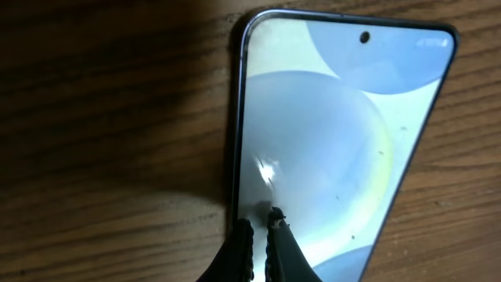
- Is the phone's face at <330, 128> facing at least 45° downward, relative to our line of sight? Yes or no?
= no
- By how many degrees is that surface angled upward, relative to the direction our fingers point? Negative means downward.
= -2
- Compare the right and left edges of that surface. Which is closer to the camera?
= left
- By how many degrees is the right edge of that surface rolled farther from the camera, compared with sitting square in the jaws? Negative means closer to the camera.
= 13
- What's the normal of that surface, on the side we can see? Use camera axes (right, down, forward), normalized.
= x=0.22, y=0.46, z=-0.86
